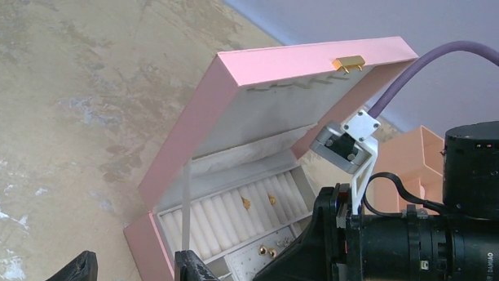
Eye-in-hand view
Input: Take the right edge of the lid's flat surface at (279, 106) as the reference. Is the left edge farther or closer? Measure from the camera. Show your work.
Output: Normal (right, down, forward): x=0.52, y=0.80, z=-0.30
Result: closer
